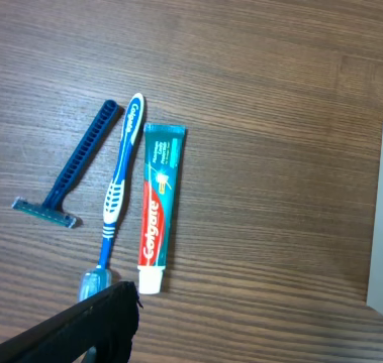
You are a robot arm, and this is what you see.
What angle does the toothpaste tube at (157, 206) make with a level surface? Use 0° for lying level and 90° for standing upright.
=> 5°
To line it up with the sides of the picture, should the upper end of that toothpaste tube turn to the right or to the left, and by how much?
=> turn it left by 6°
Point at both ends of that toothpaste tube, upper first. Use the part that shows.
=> (166, 124) and (147, 293)
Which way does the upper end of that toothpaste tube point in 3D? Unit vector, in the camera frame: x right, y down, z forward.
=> [0.09, -0.98, 0.19]
